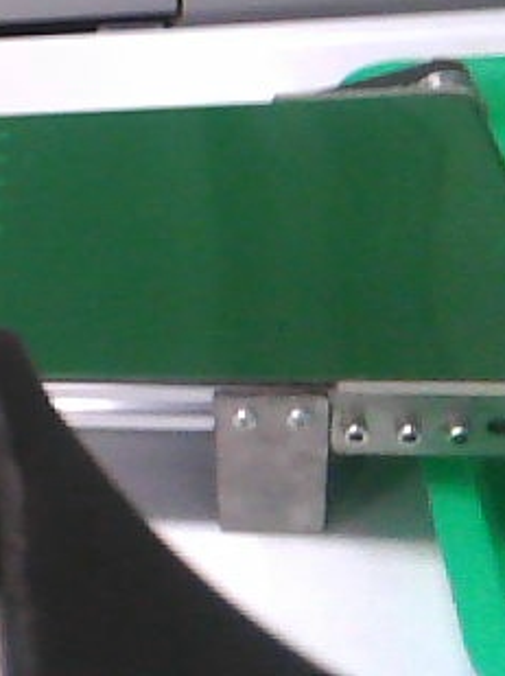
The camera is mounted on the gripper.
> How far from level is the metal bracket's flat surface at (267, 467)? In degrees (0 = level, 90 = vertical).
86 degrees
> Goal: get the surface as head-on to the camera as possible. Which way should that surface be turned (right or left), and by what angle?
turn it left by 5 degrees
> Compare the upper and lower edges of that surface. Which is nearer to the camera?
upper
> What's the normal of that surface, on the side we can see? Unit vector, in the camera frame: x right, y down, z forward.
(0.06, 0.72, -0.69)
